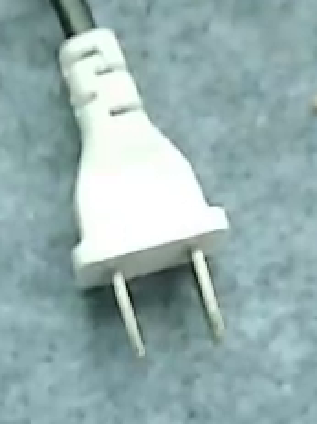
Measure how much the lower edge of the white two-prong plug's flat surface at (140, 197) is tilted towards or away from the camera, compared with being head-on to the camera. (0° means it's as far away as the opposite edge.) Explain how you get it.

Normal (right, down, forward): (-0.02, -0.48, -0.88)
Result: towards the camera by 30°

